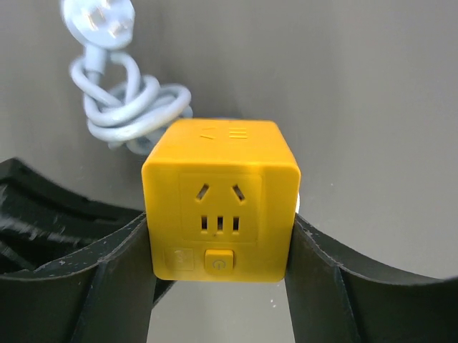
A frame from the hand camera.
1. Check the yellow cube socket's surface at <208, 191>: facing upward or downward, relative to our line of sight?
down
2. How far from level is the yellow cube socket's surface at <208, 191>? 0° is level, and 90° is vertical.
14°
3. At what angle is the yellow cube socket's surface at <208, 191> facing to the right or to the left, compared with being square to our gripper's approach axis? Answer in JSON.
{"direction": "right", "degrees": 1}
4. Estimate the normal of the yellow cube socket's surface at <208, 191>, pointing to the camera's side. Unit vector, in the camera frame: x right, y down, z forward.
[0.03, 0.35, -0.94]
